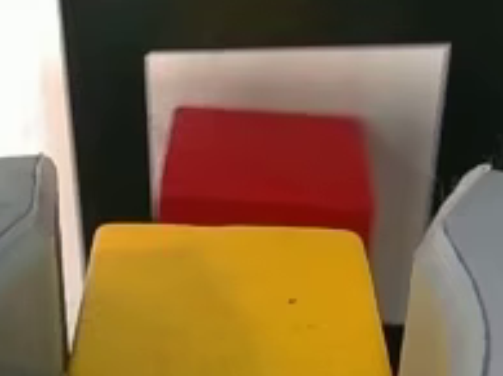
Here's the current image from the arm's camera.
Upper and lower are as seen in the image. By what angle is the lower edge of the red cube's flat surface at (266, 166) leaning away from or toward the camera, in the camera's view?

61° toward

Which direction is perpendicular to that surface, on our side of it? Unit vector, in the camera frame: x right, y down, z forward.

x=0.09, y=-0.86, z=-0.50

